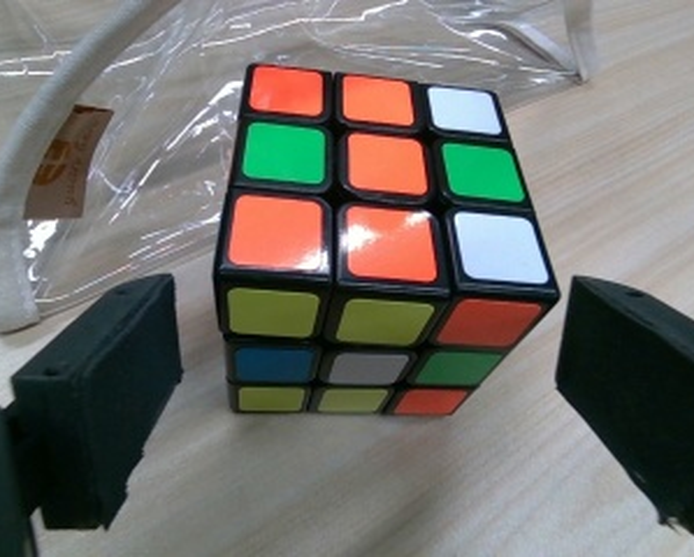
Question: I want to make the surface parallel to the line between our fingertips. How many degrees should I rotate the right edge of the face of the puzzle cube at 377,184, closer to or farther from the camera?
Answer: Turn it 6 degrees closer to the camera.

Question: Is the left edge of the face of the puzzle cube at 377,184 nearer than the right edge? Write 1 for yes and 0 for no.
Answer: 1

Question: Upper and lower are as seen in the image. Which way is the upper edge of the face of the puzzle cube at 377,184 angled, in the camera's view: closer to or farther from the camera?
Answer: Farther from the camera.

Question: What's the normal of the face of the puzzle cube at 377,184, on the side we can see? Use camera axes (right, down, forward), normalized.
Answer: (0.15, -0.54, -0.83)

